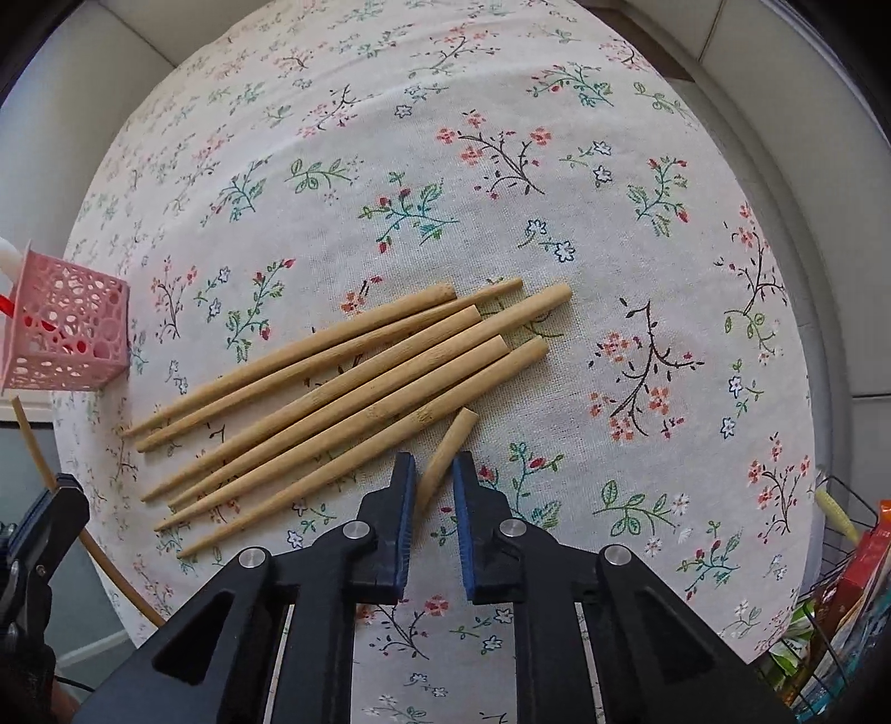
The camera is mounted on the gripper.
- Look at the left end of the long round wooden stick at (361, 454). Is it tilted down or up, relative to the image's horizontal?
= down
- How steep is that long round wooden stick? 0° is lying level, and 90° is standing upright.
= 0 deg
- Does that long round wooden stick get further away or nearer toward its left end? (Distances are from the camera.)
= further away
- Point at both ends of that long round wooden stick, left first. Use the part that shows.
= (177, 556) and (545, 342)
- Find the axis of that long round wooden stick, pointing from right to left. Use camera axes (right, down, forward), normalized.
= x=-0.85, y=0.53, z=0.08
